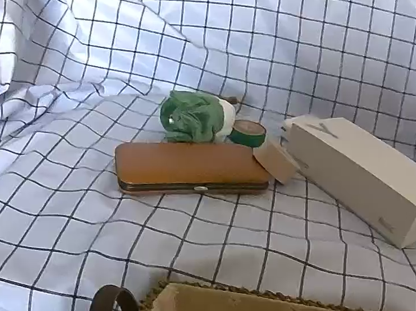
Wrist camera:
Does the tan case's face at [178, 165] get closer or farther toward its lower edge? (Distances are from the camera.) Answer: closer
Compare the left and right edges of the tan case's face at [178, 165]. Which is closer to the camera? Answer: left
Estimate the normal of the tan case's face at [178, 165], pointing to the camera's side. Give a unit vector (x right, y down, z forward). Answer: (0.13, -0.84, -0.53)
